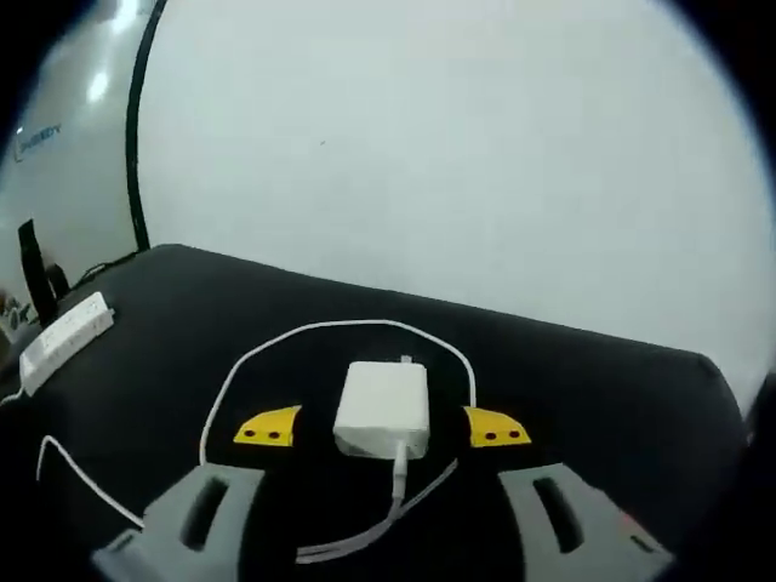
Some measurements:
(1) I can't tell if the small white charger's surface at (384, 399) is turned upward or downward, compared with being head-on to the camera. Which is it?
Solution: up
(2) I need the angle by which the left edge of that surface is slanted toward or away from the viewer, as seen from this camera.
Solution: away by 2°
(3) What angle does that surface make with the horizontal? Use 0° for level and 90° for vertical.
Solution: 3°
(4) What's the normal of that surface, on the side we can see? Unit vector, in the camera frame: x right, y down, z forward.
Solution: [-0.02, -0.87, -0.50]
